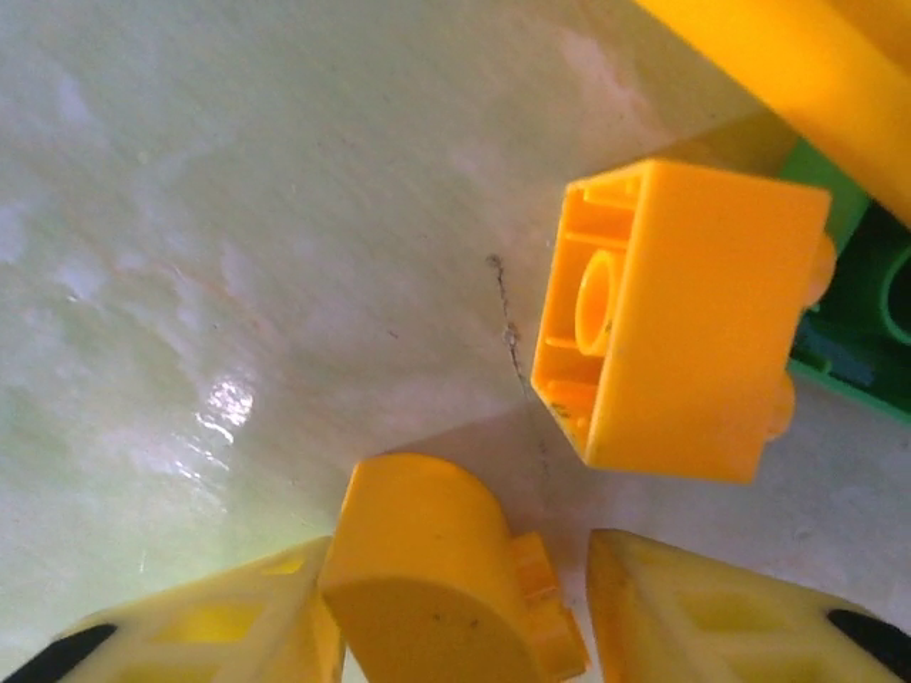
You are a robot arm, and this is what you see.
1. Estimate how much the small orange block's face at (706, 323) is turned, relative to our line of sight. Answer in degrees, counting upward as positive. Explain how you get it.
Normal (right, down, forward): [0.04, 0.20, -0.98]
Result: -11
